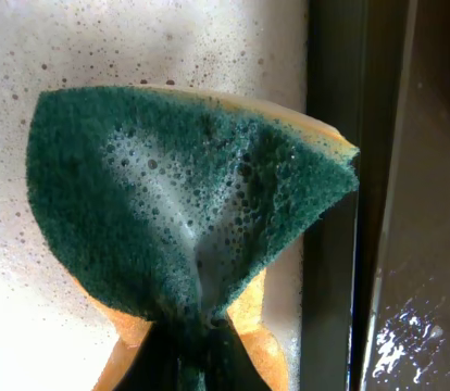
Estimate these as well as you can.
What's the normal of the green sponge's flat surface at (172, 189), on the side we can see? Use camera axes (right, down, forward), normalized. [0.01, 0.05, -1.00]
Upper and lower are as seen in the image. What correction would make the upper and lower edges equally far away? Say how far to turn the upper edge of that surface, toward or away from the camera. turn it away from the camera by 2°
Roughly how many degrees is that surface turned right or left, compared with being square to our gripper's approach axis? left by 4°
